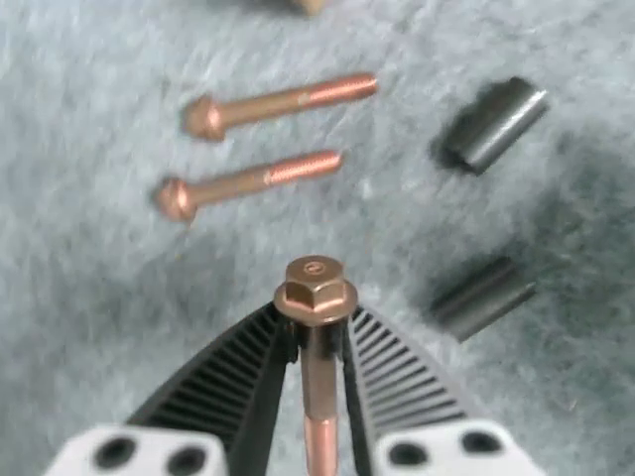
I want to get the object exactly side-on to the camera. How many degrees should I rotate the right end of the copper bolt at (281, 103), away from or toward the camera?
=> turn it 4 degrees away from the camera
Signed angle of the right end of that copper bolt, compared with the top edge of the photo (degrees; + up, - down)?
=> 12
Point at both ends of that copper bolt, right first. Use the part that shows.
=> (376, 83) and (185, 124)
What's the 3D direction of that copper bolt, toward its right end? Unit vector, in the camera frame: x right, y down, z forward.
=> [0.98, -0.20, -0.05]
